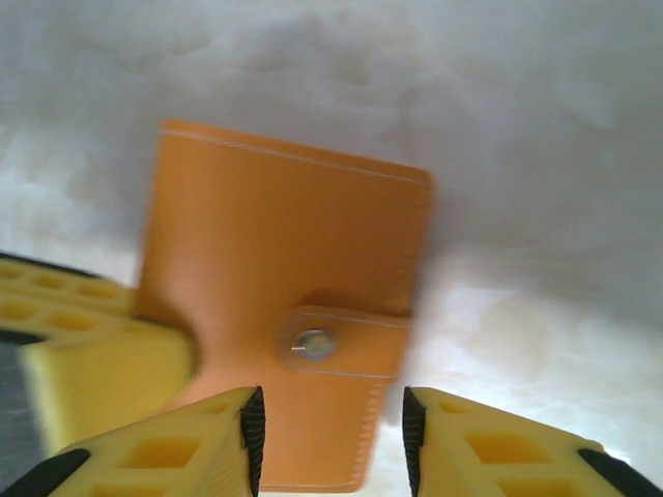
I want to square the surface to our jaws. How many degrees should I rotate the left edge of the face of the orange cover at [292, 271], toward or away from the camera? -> Turn it 6 deg away from the camera
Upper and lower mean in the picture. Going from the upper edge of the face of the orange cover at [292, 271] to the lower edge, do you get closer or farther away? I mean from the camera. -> Farther away
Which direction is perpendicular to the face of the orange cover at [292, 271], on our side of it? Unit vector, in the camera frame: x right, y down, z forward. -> x=0.10, y=0.21, z=-0.97
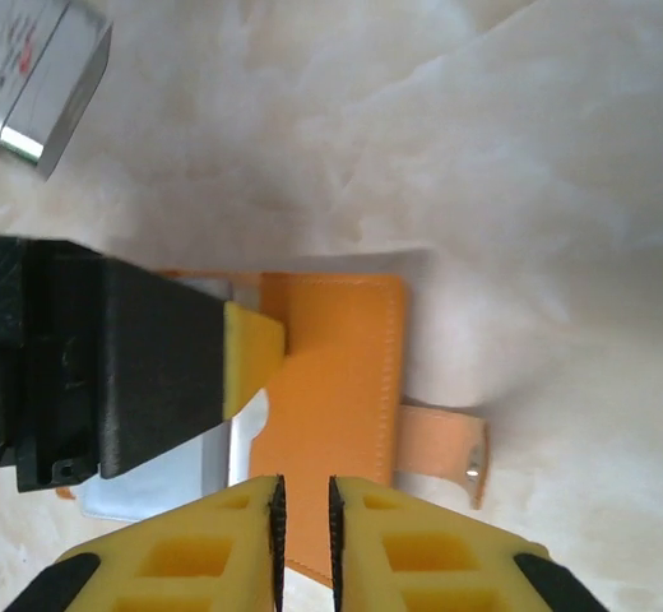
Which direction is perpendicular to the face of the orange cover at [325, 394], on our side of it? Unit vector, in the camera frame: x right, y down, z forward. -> x=-0.47, y=-0.02, z=-0.88
